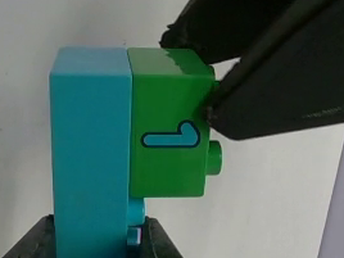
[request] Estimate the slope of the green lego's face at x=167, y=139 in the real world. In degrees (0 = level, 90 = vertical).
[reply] 39°
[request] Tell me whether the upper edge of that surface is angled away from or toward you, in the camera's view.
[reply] toward
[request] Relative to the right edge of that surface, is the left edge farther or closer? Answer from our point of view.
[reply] closer
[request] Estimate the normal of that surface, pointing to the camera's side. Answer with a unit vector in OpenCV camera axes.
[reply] x=0.17, y=0.32, z=-0.93
